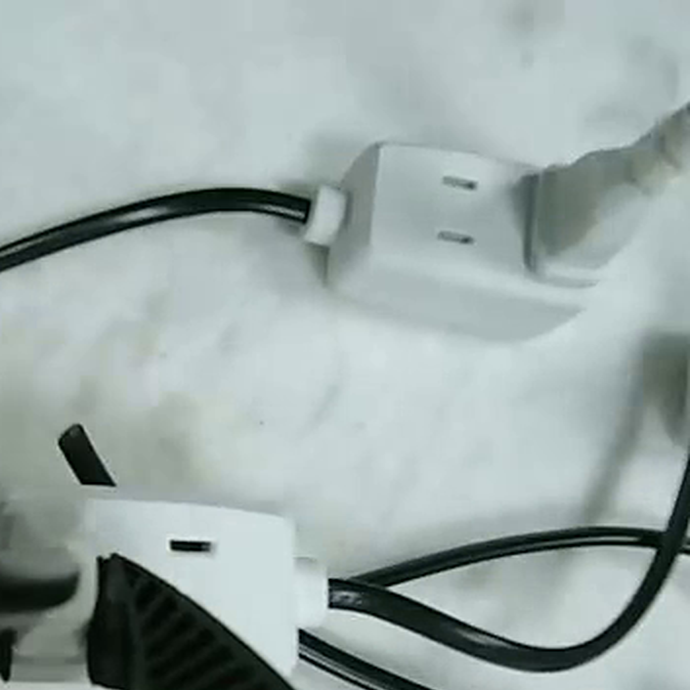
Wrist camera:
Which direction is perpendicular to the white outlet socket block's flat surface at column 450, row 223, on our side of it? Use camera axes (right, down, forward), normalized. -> [0.35, -0.32, -0.88]
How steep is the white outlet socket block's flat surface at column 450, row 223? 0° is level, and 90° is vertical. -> 3°
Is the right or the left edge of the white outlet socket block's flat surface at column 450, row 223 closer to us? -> Left
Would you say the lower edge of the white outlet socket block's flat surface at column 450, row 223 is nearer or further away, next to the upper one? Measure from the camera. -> Nearer
